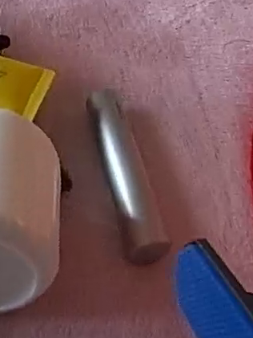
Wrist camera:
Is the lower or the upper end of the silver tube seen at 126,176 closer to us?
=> Lower
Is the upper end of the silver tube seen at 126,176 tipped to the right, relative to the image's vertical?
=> Nope
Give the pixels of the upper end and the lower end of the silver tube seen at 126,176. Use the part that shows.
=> 100,90 and 150,263
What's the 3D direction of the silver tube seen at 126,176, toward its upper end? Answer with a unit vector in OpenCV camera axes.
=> (-0.25, -0.80, 0.55)
